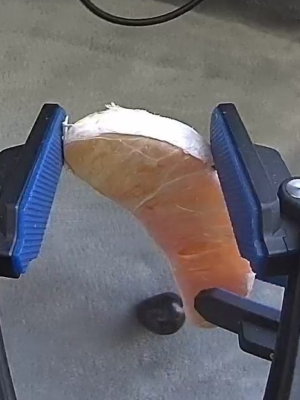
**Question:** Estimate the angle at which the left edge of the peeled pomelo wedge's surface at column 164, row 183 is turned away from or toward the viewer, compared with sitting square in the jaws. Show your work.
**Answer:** Normal (right, down, forward): x=0.00, y=0.57, z=-0.82
Line between the fingertips: x=1.00, y=-0.01, z=0.04
Result: 2° away

